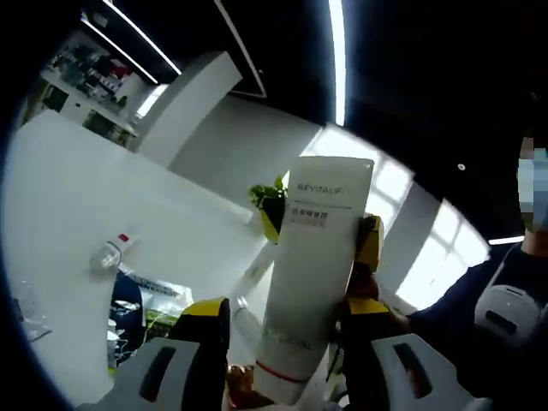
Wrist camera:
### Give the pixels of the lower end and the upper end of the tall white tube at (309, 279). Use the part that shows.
(271, 400) and (333, 152)

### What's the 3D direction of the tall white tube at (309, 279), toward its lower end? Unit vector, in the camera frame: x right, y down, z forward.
[-0.22, 0.97, -0.14]

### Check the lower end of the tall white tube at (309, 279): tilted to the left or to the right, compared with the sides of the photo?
left

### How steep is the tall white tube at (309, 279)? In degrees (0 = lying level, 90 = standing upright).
67°

